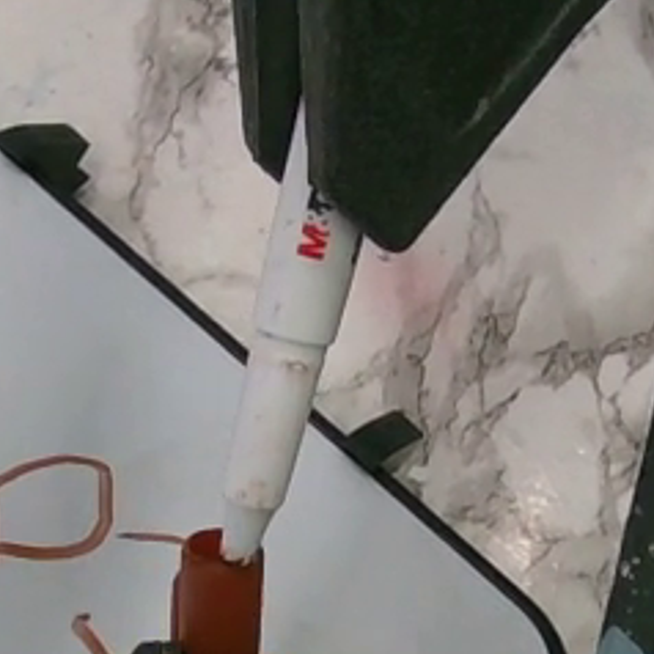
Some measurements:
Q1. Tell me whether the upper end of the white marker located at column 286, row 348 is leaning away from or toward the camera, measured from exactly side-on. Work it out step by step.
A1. Ends: upper column 331, row 117; lower column 245, row 564
Axis, lower to upper (right, down, forward): (0.19, -0.95, -0.25)
Result: toward

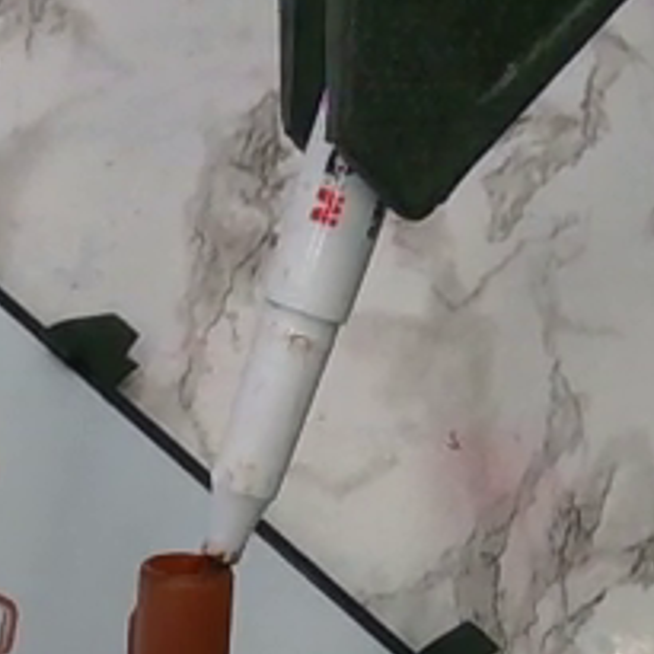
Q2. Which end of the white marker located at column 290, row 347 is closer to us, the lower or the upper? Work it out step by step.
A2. Ends: lower column 224, row 558; upper column 361, row 122
Axis, upper to lower (right, down, forward): (-0.30, 0.94, 0.14)
Result: upper

